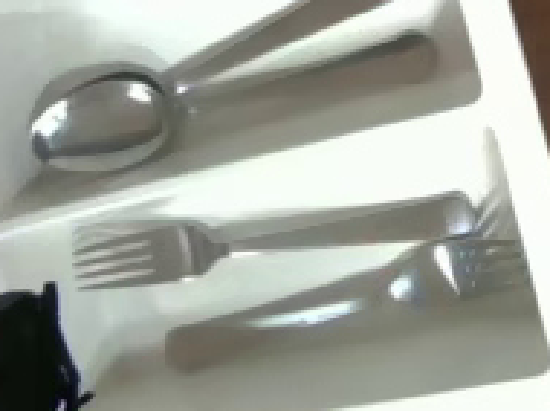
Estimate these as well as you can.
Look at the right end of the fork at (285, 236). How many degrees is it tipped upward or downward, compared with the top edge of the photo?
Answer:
8° upward.
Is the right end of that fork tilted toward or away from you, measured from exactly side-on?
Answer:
Toward me.
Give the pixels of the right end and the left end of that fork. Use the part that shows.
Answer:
(475, 211) and (76, 264)
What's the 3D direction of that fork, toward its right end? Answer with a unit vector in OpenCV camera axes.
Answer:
[0.87, -0.11, -0.48]
